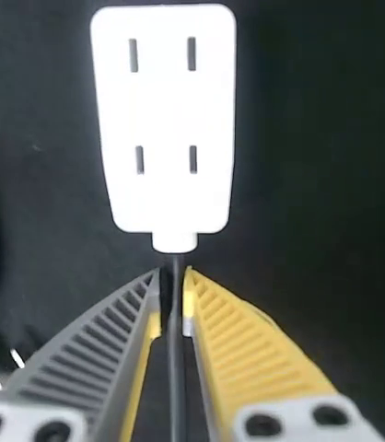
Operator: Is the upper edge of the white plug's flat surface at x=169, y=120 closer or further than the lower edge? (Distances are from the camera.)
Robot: Closer.
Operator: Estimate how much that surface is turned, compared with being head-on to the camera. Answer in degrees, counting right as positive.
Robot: -4
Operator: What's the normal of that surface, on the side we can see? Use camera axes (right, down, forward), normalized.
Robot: x=-0.01, y=0.41, z=-0.91
